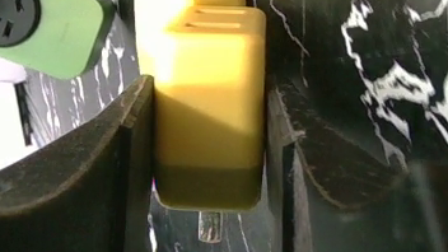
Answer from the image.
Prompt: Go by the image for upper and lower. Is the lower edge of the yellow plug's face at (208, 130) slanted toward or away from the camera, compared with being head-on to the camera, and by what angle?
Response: away from the camera by 20°

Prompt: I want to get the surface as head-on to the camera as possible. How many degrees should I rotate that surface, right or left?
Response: turn it right by 3°

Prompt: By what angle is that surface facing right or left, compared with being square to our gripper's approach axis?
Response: 0°

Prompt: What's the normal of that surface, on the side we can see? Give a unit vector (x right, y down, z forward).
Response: x=-0.02, y=0.34, z=-0.94

